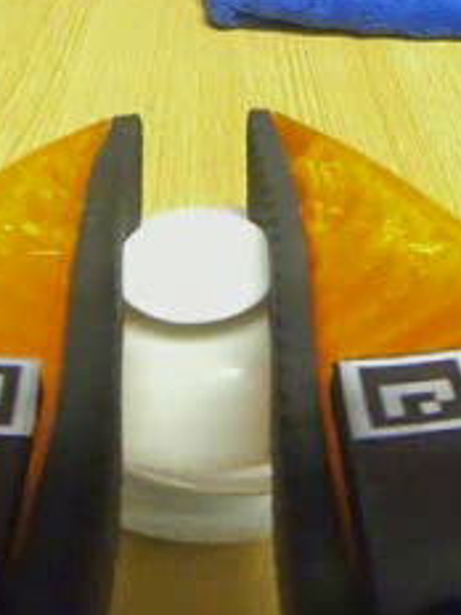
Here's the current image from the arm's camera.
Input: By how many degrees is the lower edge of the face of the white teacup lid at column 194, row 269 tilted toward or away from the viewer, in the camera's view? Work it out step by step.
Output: Normal (right, down, forward): x=0.01, y=-0.60, z=-0.80
Result: 40 degrees toward
